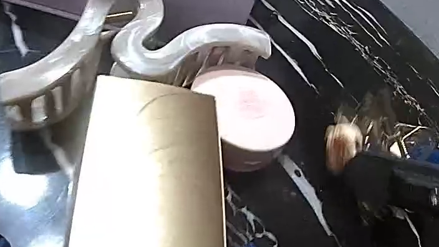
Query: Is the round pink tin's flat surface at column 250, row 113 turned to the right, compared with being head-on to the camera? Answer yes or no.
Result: yes
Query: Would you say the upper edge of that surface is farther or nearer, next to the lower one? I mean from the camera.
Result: farther
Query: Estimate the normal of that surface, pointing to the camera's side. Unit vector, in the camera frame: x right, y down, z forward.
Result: (0.34, -0.58, -0.74)
